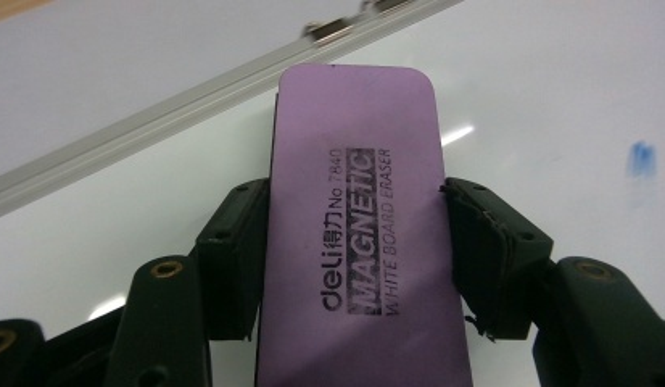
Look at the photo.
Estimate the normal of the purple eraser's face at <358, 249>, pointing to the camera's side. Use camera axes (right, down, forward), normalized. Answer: x=0.05, y=-0.39, z=-0.92
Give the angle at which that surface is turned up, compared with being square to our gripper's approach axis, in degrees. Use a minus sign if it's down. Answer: 40
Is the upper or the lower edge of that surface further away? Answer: Upper.
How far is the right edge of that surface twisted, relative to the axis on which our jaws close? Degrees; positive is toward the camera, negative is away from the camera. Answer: -1
